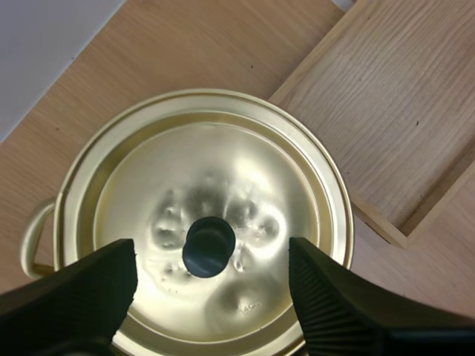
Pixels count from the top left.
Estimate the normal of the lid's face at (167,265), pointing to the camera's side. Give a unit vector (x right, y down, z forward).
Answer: [0.00, 0.17, -0.99]
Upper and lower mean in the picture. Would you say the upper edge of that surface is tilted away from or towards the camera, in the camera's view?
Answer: towards
